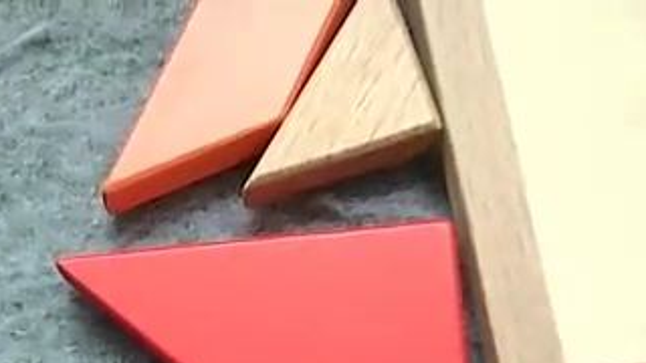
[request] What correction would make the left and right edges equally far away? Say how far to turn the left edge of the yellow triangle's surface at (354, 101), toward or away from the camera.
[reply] Turn it away from the camera by 1°
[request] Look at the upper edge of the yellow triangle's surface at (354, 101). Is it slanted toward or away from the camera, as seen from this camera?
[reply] Away
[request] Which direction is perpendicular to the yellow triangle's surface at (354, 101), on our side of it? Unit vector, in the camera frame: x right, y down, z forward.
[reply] [-0.01, -0.48, -0.88]
